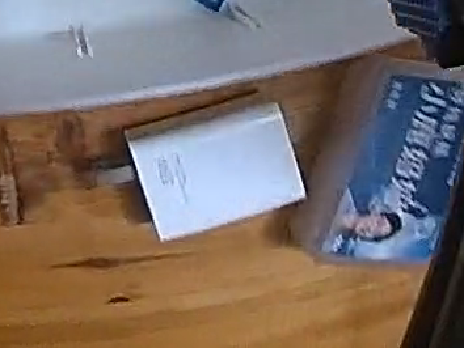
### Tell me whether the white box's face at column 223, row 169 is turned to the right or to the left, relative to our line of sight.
right

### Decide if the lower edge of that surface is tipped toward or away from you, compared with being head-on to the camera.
away

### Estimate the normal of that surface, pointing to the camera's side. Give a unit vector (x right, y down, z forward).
(0.22, 0.34, -0.92)

